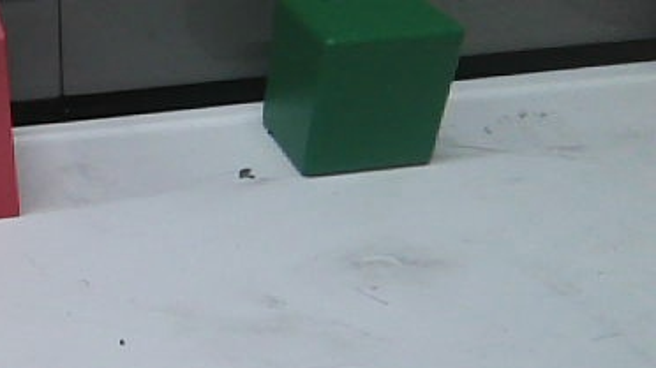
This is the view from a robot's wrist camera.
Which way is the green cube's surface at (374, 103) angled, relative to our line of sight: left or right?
right
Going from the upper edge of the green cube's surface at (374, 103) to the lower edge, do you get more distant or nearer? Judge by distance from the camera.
more distant
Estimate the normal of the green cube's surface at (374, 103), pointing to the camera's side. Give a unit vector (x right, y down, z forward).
(0.36, 0.47, -0.81)
